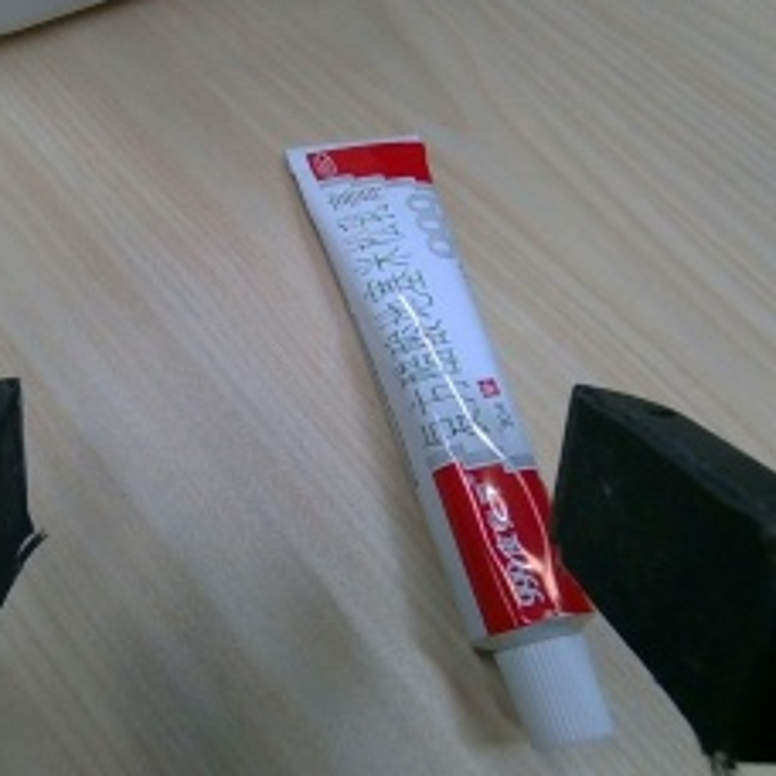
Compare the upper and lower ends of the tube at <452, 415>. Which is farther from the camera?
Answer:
Upper.
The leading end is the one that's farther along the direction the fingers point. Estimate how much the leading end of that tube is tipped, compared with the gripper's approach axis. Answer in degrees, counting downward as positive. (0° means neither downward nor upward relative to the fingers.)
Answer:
-43
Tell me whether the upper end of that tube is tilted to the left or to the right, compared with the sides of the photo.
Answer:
Left.
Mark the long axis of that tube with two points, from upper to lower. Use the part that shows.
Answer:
<340, 129> and <578, 742>
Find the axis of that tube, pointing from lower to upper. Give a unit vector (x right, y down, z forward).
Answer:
(-0.30, -0.87, 0.39)
